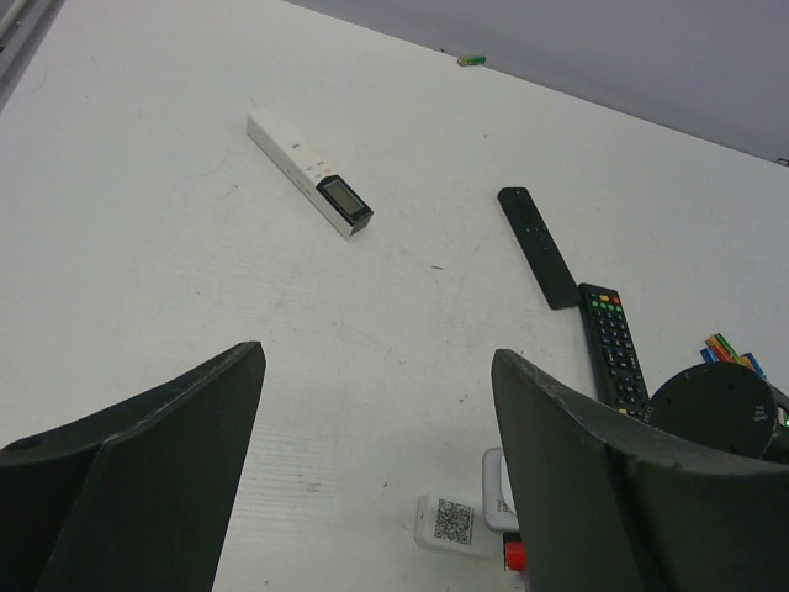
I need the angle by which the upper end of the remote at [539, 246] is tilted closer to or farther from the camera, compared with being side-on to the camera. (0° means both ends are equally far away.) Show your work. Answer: Ends: upper [507, 186]; lower [570, 307]
Axis, lower to upper (right, down, forward): (-0.33, -0.87, 0.37)
Result: Farther by 20°
